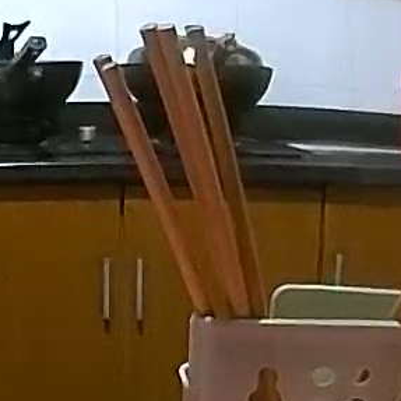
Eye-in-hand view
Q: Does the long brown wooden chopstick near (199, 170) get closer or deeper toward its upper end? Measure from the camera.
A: closer
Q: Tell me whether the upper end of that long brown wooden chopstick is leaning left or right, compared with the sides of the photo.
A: left
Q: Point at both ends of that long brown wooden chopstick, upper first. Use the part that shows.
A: (155, 24) and (238, 318)
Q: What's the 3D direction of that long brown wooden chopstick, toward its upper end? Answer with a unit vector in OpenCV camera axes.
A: [-0.23, -0.85, -0.47]
